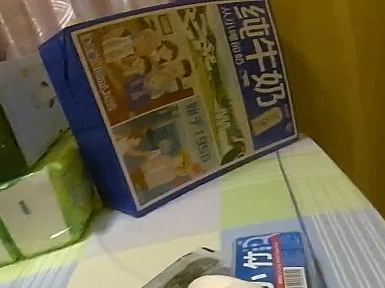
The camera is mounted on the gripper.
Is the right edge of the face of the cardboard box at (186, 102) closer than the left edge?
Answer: No
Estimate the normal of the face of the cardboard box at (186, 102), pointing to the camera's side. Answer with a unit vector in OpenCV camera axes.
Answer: x=0.59, y=0.06, z=-0.80
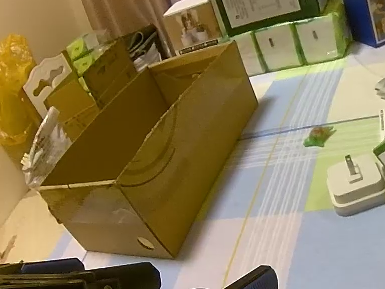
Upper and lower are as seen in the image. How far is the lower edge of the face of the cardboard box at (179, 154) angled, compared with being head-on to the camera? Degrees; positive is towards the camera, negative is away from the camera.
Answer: 6
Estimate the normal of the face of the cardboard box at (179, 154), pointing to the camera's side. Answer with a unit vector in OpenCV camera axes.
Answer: x=0.78, y=-0.08, z=-0.62
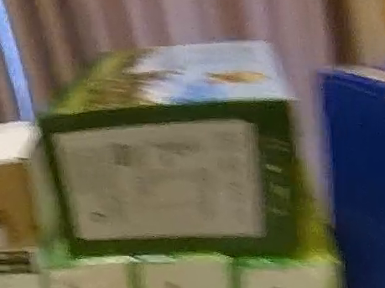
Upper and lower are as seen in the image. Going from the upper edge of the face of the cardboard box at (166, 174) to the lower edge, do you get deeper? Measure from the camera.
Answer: Yes
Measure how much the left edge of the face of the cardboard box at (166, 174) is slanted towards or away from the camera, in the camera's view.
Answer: Away from the camera by 7 degrees
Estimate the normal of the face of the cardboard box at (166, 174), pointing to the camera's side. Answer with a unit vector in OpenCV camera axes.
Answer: x=-0.07, y=0.29, z=-0.95
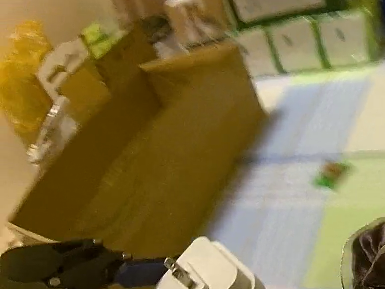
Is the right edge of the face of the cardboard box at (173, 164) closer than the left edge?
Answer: No
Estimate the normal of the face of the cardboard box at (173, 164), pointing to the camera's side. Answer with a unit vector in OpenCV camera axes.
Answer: x=0.73, y=-0.01, z=-0.69
